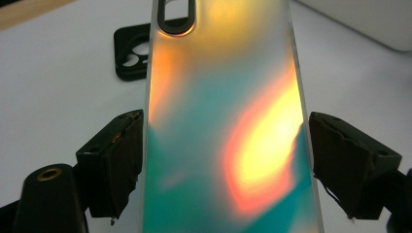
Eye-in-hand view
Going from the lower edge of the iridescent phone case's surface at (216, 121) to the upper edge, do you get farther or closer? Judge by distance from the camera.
farther
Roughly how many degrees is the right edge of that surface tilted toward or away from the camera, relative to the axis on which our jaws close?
0°
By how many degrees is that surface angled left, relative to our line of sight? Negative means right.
-3
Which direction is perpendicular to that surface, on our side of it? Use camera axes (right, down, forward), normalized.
[0.00, -0.27, -0.96]
